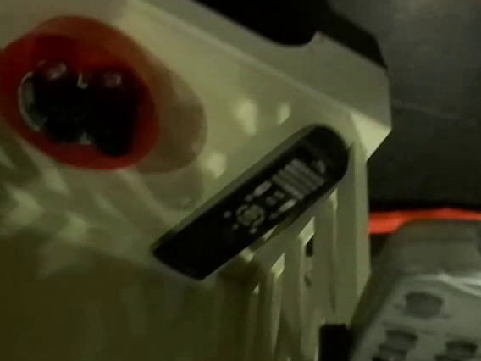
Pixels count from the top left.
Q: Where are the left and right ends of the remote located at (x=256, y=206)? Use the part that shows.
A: (x=171, y=275) and (x=341, y=137)
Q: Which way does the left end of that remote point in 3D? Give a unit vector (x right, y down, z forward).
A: x=-0.59, y=0.52, z=0.62
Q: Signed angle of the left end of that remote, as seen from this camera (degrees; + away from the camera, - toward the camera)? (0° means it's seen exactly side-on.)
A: 40
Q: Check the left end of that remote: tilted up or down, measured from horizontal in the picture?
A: down
